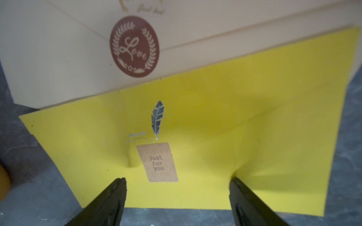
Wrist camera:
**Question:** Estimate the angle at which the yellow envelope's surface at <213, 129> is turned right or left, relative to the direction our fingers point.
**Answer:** 10 degrees left.

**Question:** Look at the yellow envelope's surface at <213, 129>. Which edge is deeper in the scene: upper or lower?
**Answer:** The lower edge.

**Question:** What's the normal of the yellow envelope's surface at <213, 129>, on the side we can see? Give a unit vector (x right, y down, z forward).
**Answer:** [-0.16, 0.36, -0.92]

